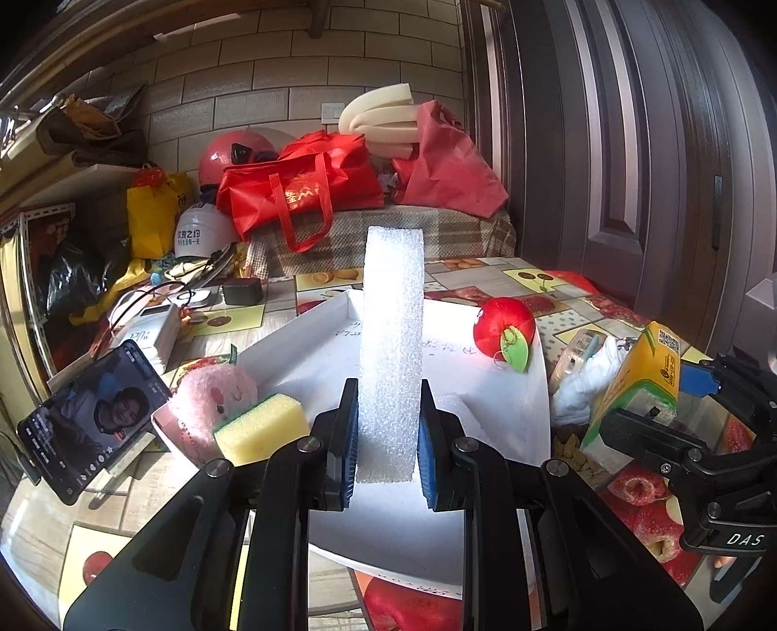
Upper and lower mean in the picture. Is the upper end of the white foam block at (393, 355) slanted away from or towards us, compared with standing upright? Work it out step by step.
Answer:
Ends: upper (397, 227); lower (386, 483)
Axis, lower to upper (right, down, forward): [0.04, -0.99, 0.10]
Up: [-0.01, -0.92, -0.40]
Result: Away from us.
